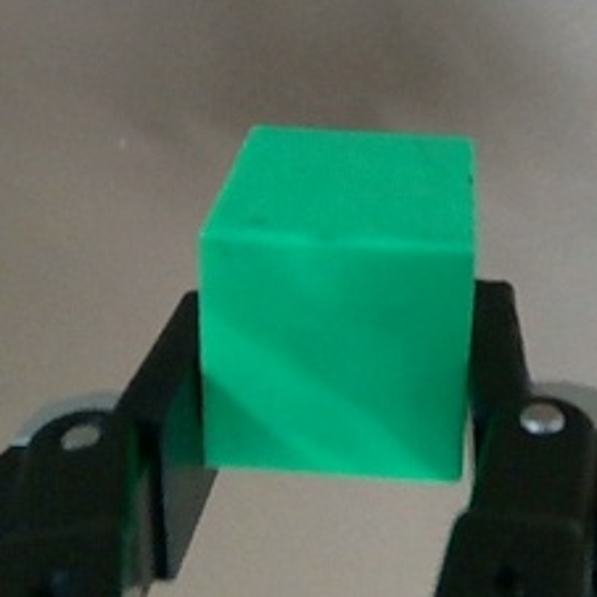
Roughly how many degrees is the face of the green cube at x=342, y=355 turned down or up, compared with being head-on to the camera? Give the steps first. Normal (right, down, forward): [-0.15, 0.41, -0.90]
Result: Down by 27 degrees
